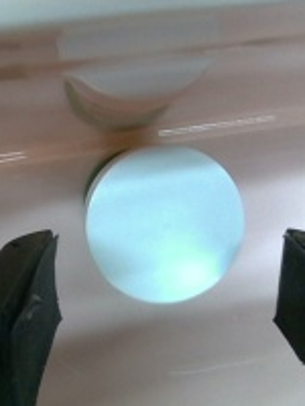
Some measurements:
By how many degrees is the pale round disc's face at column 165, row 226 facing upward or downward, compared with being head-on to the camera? 7 degrees down.
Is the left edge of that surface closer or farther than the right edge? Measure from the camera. Closer.
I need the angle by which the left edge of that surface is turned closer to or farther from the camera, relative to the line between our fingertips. 6 degrees closer.
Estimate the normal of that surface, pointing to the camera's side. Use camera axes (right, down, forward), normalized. x=0.15, y=0.07, z=-0.99
